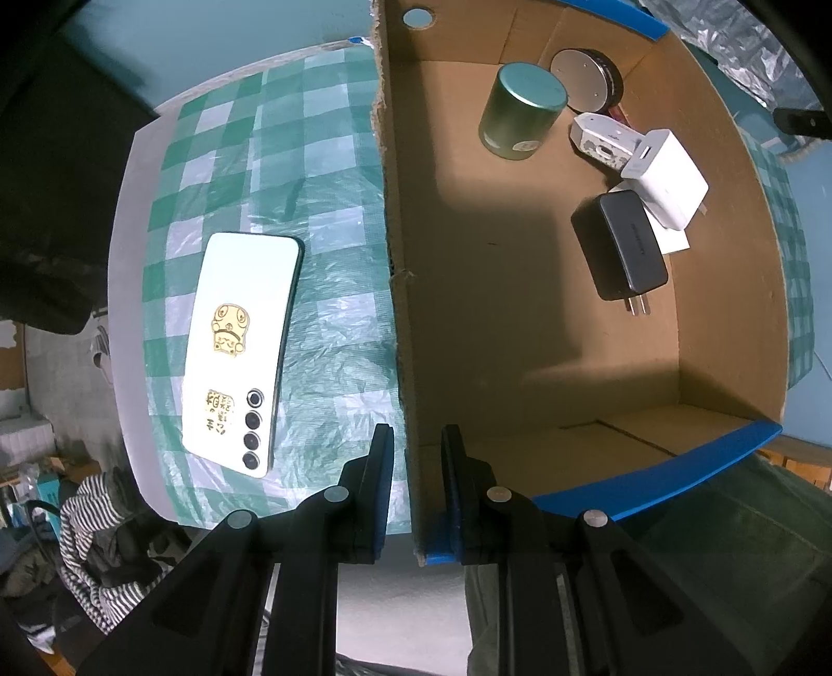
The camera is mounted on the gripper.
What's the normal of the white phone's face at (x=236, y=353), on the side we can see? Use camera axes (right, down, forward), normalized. x=0.04, y=0.00, z=-1.00
